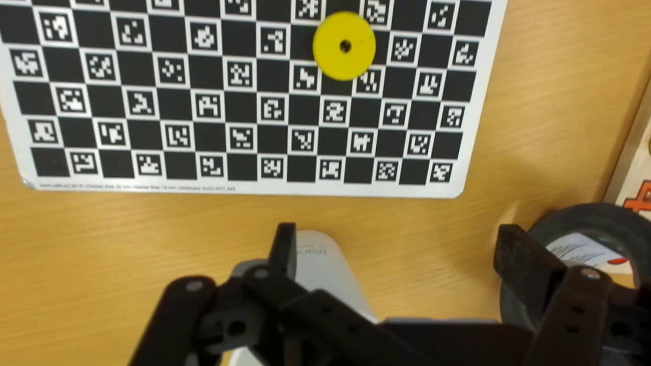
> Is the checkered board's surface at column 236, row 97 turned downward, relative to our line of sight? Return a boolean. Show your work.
Normal (right, down, forward): (0.08, 0.40, -0.91)
Result: True
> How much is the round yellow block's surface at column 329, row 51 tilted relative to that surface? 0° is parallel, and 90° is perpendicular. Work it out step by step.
Normal (right, down, forward): (0.08, 0.38, -0.92)
Other normal: (0.08, 0.40, -0.91)
Result: 1 degree.
